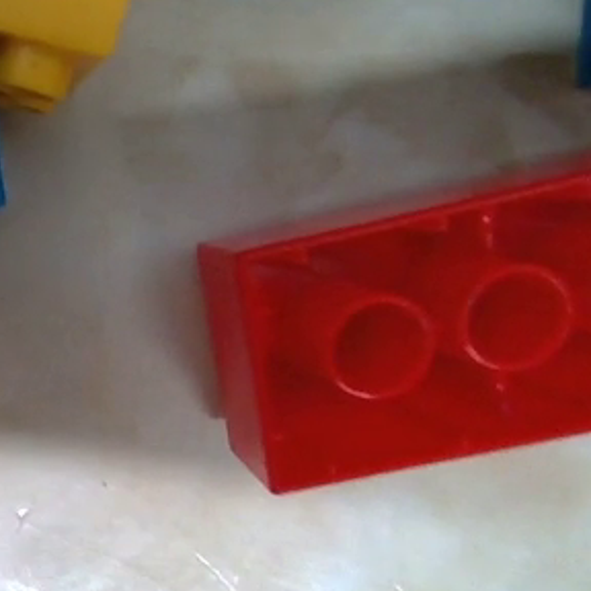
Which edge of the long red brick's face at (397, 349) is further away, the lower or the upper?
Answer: The lower edge
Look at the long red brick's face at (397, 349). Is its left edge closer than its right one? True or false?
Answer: True
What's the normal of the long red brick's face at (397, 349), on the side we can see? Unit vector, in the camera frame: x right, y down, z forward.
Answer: [0.41, 0.12, -0.90]
